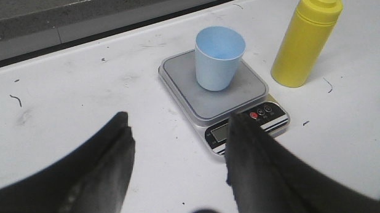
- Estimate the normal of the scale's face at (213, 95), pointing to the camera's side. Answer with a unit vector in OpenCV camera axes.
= [0.08, -0.59, -0.81]
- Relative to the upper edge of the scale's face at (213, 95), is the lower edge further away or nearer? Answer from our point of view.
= Nearer.
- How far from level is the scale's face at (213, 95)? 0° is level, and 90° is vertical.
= 2 degrees.
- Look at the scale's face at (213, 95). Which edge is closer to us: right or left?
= The left edge.
